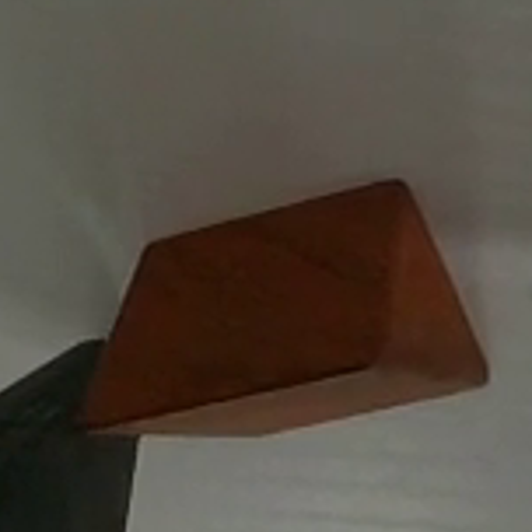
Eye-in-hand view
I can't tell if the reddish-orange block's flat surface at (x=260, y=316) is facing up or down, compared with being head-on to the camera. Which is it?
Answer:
Up
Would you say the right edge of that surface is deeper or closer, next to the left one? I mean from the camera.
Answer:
Closer
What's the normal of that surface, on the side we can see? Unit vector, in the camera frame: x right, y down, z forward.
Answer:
[-0.38, -0.77, -0.51]
